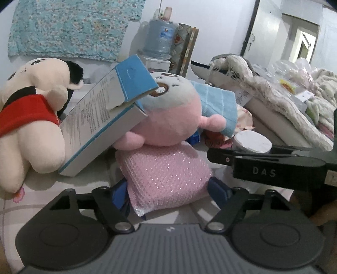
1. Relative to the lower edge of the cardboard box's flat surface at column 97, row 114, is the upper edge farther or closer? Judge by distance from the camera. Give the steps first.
Normal (right, down, forward): (-0.36, -0.27, -0.89)
Result: farther
